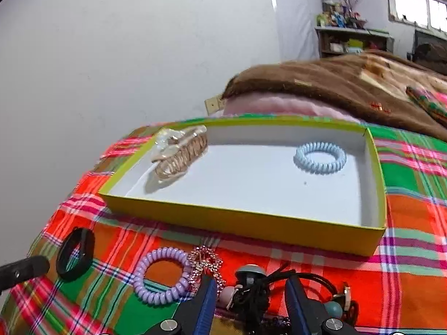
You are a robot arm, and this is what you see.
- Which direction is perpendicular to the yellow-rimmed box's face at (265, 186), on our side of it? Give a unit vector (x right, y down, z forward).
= (-0.24, -0.80, -0.55)
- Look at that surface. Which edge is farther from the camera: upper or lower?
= the upper edge
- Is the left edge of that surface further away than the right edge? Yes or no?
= yes
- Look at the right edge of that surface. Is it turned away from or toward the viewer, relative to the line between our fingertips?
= toward the viewer
